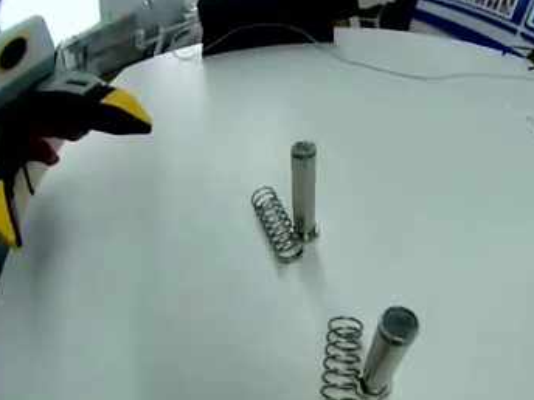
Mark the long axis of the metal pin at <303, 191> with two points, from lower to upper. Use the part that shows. <305, 241> and <303, 141>
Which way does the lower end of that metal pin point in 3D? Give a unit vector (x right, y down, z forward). x=0.12, y=0.74, z=0.66
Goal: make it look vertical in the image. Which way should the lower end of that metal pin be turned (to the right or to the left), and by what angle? turn it 1 deg left
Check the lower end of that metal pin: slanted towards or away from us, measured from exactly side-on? away
